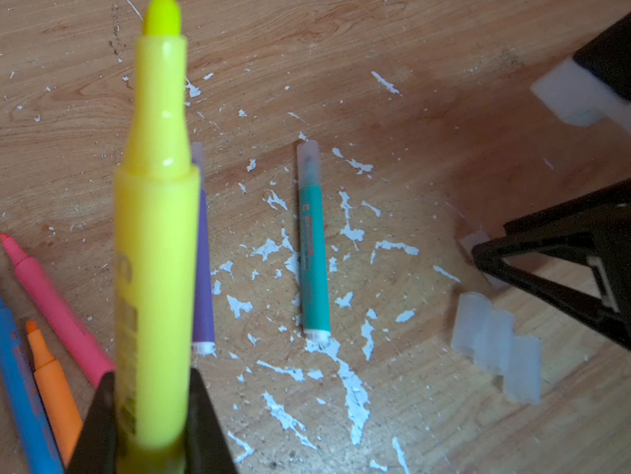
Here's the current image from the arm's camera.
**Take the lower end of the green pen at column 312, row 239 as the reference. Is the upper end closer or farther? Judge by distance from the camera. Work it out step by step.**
Ends: upper column 307, row 140; lower column 316, row 344
Axis, lower to upper (right, down, forward): [-0.02, -0.95, 0.32]
Result: Farther.

